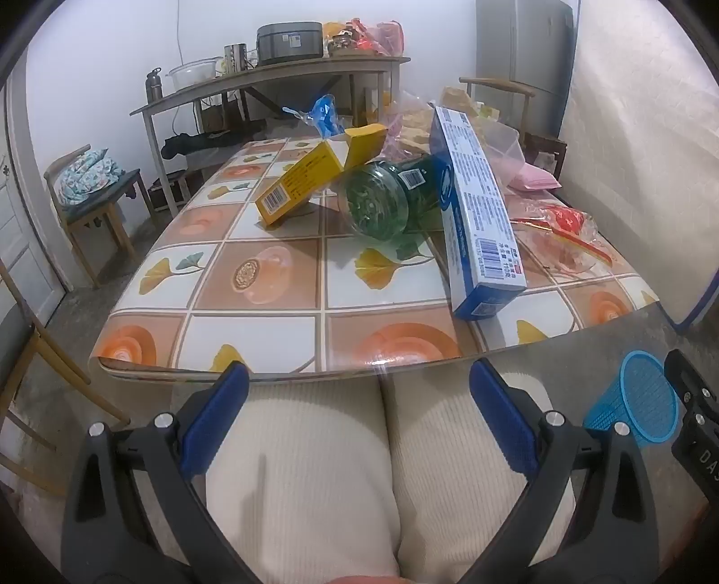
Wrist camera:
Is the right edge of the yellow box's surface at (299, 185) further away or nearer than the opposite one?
nearer
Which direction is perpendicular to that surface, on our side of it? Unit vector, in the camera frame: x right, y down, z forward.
(-0.47, 0.56, -0.68)
